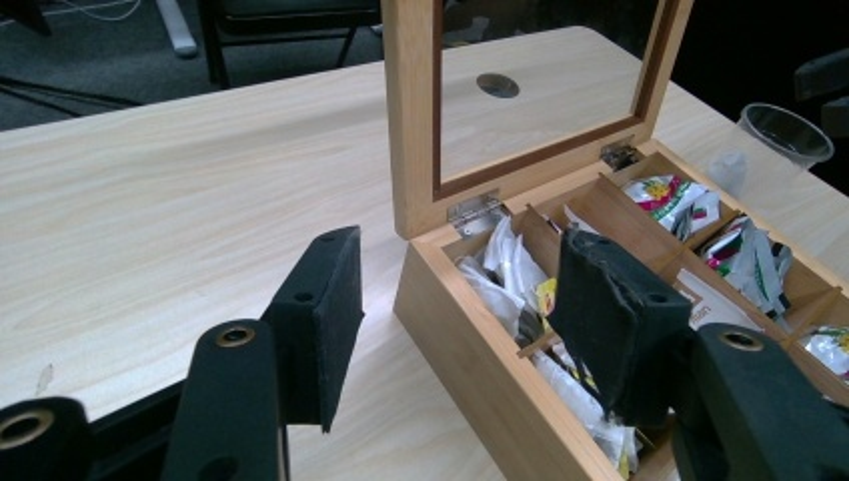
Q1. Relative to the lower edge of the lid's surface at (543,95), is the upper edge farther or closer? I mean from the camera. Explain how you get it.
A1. Normal (right, down, forward): [0.57, 0.42, -0.71]
Result: Closer.

